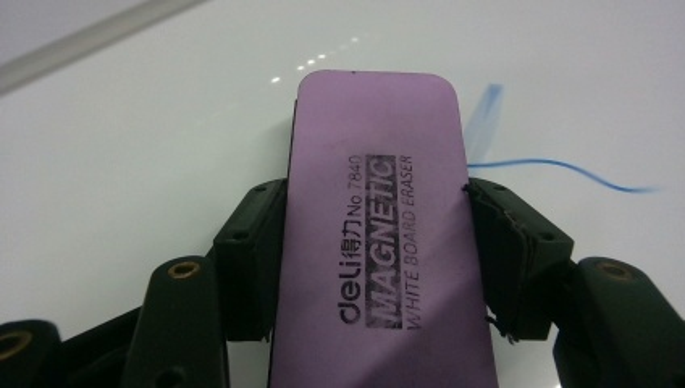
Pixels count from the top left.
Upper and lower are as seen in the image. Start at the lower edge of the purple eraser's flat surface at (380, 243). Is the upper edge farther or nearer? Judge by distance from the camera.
farther
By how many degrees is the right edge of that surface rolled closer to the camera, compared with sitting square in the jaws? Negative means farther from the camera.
-1
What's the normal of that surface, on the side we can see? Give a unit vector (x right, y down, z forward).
x=0.02, y=-0.41, z=-0.91
